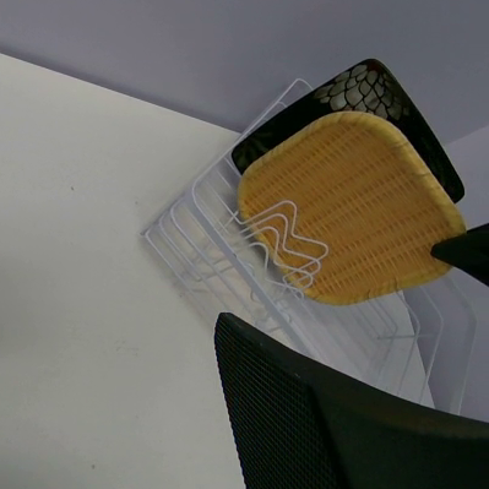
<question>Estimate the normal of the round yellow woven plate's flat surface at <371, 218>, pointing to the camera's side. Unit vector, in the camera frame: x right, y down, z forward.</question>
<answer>[-0.51, 0.33, -0.79]</answer>
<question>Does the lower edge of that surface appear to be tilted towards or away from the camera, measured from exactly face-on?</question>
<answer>away from the camera</answer>
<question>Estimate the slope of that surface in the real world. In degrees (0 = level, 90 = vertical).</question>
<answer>89 degrees</answer>
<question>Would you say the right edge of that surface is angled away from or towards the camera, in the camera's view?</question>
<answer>towards the camera</answer>
